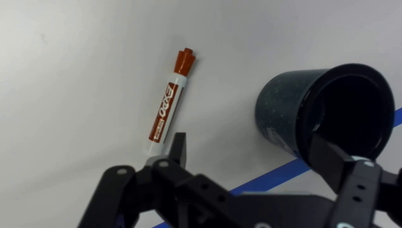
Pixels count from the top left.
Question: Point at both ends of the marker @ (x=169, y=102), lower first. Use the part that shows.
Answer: (x=150, y=156) and (x=188, y=48)

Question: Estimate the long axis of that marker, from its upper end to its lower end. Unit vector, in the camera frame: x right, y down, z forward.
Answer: x=-0.33, y=0.94, z=-0.03

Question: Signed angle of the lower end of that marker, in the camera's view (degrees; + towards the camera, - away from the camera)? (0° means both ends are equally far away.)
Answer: 2

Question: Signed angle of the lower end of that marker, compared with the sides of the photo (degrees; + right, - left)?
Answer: -20

